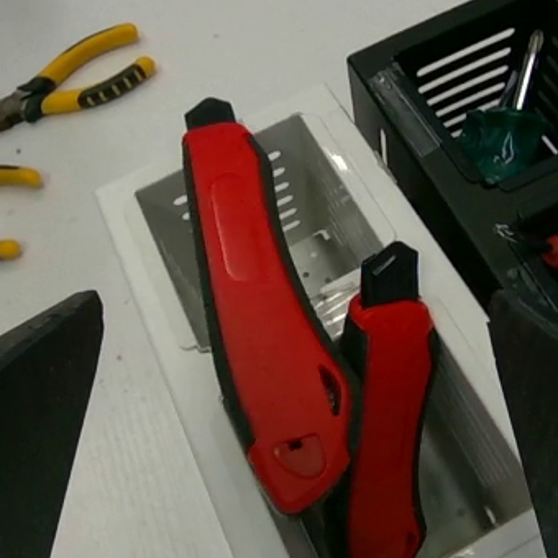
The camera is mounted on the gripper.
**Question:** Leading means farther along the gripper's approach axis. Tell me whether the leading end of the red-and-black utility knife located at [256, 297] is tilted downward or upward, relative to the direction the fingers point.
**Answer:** up

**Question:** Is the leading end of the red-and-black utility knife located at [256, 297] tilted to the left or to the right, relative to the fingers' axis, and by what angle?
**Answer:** 16° left

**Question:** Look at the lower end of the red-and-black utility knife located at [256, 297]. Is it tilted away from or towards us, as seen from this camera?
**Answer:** towards

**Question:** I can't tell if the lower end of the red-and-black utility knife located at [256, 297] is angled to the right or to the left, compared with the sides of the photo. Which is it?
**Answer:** right

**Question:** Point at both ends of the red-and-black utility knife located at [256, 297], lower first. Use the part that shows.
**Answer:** [313, 507] and [204, 100]

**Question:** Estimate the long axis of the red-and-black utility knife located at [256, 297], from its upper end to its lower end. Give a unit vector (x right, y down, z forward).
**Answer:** [0.26, 0.87, -0.42]

